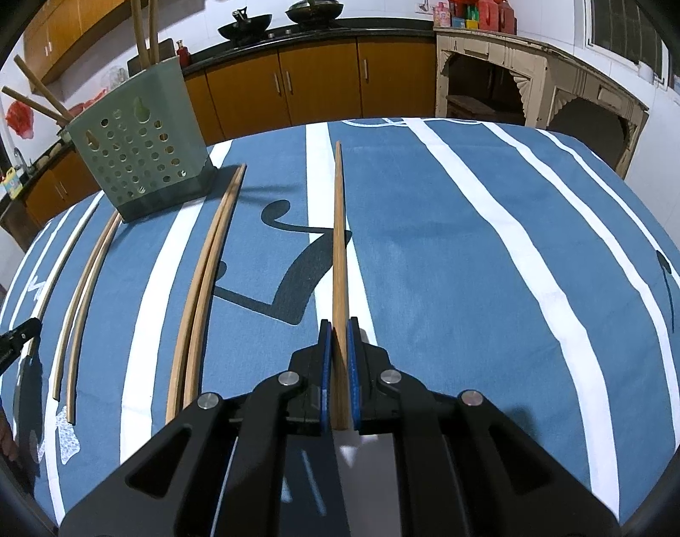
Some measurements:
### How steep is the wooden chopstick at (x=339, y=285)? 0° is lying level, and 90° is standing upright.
0 degrees

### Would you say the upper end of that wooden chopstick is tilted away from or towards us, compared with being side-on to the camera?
Away from us

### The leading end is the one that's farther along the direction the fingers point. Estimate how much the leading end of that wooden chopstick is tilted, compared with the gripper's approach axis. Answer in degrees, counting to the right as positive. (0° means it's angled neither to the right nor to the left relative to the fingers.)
0

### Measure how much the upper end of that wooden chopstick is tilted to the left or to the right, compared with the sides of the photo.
0 degrees

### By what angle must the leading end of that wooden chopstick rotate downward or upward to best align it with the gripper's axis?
Turn it downward by 35 degrees

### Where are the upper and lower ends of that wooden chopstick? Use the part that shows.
(x=339, y=141) and (x=340, y=429)

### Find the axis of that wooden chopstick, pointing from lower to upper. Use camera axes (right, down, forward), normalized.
x=0.00, y=-0.78, z=0.63

